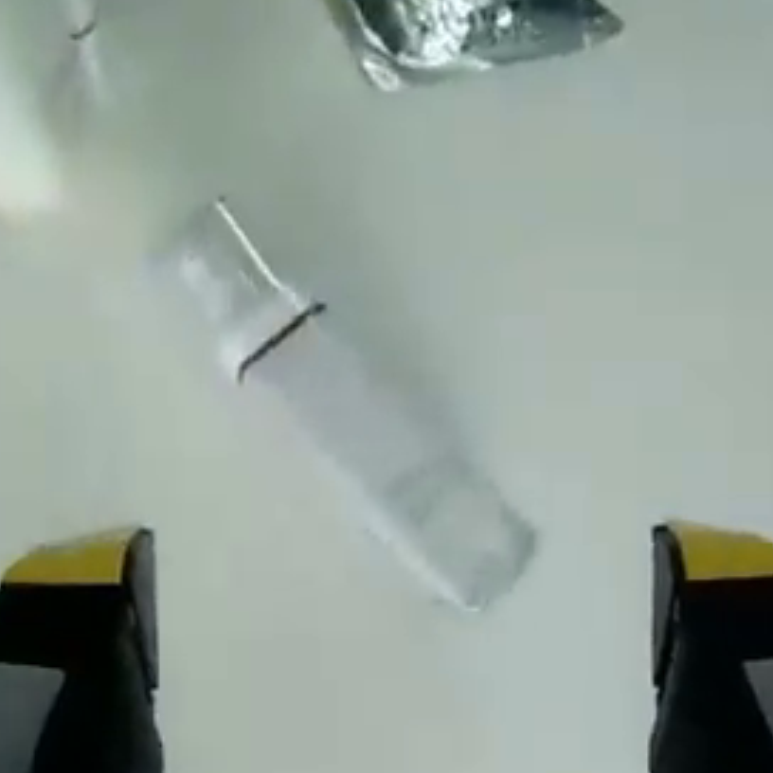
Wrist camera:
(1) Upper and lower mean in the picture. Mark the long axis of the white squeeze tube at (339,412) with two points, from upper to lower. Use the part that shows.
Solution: (179,227) and (510,586)
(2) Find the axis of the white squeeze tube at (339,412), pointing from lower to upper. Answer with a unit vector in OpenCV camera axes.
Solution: x=-0.68, y=-0.73, z=0.07
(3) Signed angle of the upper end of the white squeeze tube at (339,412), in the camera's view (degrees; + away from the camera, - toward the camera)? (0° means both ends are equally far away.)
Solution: 6
